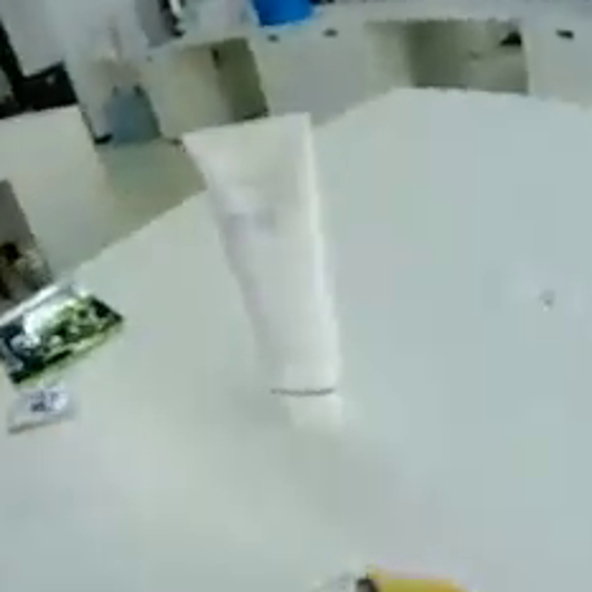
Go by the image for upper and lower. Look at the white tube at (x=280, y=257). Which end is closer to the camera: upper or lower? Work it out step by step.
Ends: upper (x=245, y=119); lower (x=307, y=397)
Axis, lower to upper (right, down, forward): (-0.17, -0.85, -0.49)
Result: Upper
